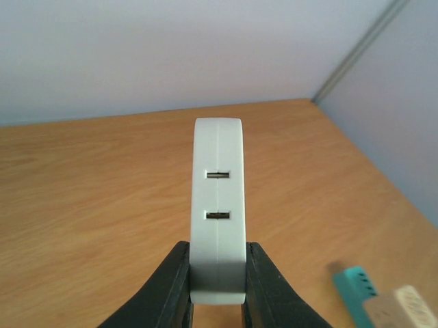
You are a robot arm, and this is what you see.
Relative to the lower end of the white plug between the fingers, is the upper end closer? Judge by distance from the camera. no
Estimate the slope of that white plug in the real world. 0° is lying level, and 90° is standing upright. 21°
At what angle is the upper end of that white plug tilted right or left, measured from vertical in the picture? 1° right
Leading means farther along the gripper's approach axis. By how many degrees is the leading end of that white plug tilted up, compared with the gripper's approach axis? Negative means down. 44
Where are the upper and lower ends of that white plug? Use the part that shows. [220, 118] and [217, 304]
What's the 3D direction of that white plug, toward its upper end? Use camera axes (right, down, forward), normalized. x=0.02, y=-0.94, z=0.33
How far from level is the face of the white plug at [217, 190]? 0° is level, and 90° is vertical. 28°
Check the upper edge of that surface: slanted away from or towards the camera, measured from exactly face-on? away from the camera
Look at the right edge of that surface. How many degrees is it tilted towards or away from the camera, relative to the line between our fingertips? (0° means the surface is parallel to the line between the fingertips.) 5° away from the camera
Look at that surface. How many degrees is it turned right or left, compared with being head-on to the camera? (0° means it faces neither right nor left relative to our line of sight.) 5° right
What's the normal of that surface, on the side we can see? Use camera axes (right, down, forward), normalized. x=0.09, y=-0.35, z=-0.93
